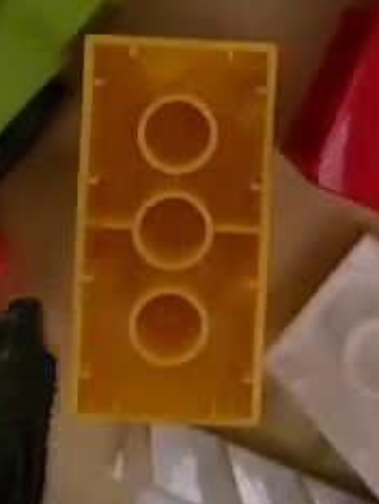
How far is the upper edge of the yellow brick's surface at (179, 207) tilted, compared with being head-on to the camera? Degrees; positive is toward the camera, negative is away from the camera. 10
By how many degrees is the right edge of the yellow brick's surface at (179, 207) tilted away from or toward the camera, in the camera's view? toward the camera by 4°
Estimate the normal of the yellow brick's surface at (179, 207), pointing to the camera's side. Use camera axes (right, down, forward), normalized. x=-0.05, y=0.21, z=-0.98
